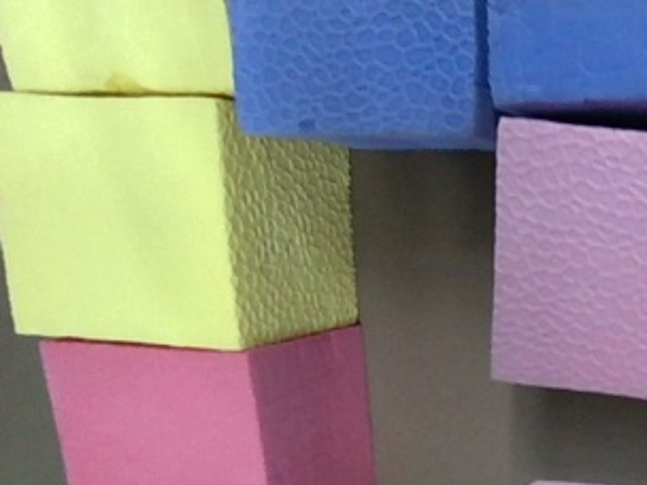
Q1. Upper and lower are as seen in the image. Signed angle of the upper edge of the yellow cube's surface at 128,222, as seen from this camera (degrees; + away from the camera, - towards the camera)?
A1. -1

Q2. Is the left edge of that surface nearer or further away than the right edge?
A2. further away

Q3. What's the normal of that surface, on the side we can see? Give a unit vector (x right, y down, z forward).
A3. [-0.51, 0.01, -0.86]

